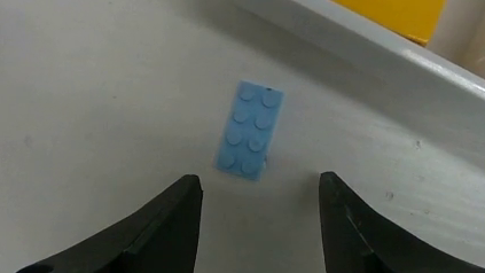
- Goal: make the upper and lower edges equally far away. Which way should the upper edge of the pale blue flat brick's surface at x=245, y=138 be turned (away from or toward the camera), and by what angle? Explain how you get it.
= Normal (right, down, forward): (-0.27, -0.06, -0.96)
Result: Turn it 4° toward the camera.
